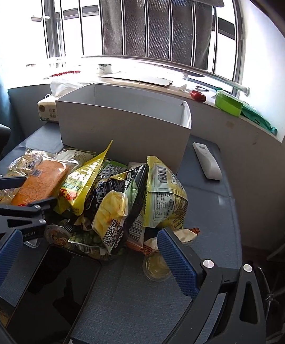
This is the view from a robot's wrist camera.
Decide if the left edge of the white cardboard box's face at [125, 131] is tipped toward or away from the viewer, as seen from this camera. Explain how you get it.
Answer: Normal (right, down, forward): (-0.29, 0.57, -0.77)
Result: away
